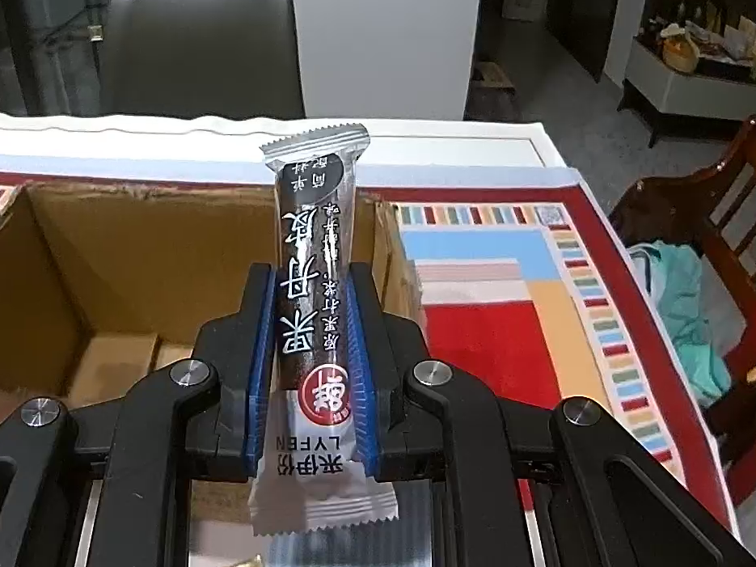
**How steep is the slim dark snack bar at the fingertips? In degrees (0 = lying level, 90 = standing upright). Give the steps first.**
Ends: upper (316,124); lower (312,535)
Axis, lower to upper (right, down, forward): x=-0.05, y=-0.94, z=0.35
Up: x=0.08, y=-0.66, z=-0.74
Result: 21°

